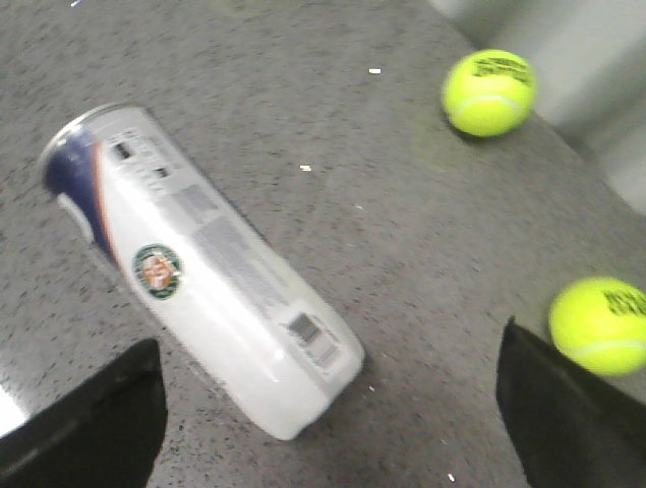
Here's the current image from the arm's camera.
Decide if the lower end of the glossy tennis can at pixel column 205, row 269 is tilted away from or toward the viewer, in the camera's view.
toward
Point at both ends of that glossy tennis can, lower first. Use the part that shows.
column 326, row 409 and column 73, row 120
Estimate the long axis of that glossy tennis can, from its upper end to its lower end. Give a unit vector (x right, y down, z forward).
x=0.67, y=0.74, z=-0.09
